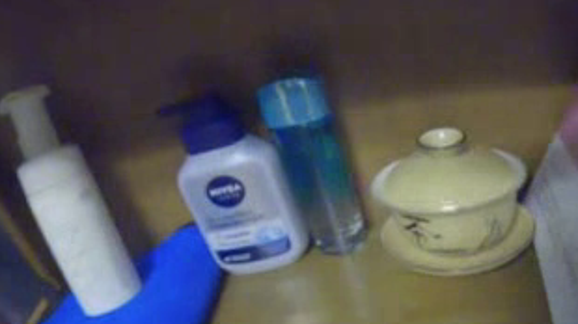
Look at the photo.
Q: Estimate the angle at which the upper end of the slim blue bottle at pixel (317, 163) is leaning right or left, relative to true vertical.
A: left by 1 deg
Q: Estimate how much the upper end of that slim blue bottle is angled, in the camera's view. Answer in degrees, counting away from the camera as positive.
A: -31
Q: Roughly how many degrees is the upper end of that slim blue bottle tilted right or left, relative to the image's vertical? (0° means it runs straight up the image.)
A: left by 20 deg
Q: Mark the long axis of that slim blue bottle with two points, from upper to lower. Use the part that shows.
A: (284, 75) and (350, 253)
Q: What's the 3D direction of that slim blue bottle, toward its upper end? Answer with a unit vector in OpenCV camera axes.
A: x=-0.30, y=-0.82, z=-0.48
